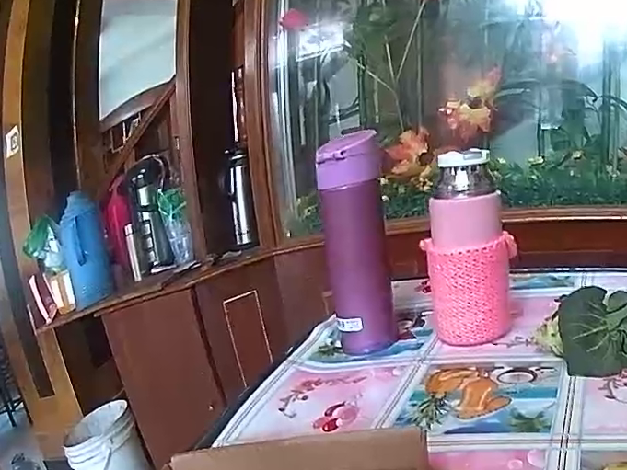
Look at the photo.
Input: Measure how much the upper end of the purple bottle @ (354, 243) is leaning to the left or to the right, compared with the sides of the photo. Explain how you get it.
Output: Ends: upper (347, 133); lower (367, 353)
Result: To the left by 5 degrees.
